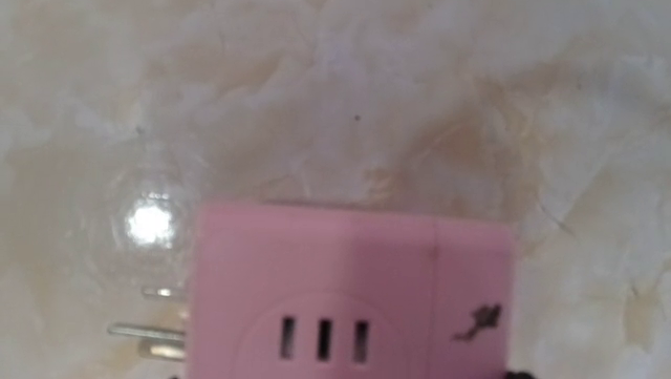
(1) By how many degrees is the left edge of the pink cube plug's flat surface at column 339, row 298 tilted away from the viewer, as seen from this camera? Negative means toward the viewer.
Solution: -5
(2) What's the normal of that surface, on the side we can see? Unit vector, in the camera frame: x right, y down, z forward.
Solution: [0.07, -0.12, -0.99]
